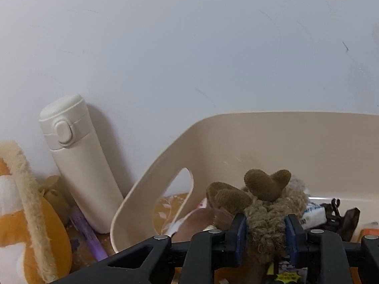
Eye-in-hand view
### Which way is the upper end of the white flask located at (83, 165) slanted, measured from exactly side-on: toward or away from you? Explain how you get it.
Ends: upper (61, 98); lower (115, 228)
Axis, lower to upper (right, down, forward): (-0.18, -0.88, -0.44)
Result: Toward me.

